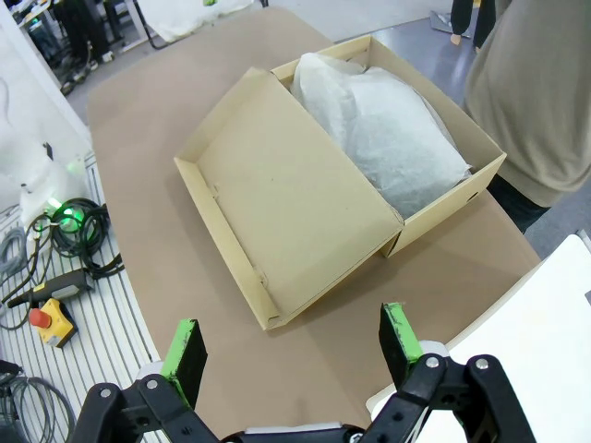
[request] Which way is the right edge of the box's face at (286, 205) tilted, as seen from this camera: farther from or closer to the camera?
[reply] closer
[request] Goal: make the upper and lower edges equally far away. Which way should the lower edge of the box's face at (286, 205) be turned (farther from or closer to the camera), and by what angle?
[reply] turn it farther from the camera by 8°
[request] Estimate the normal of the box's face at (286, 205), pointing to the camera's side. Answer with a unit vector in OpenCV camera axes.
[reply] (-0.55, -0.07, -0.83)
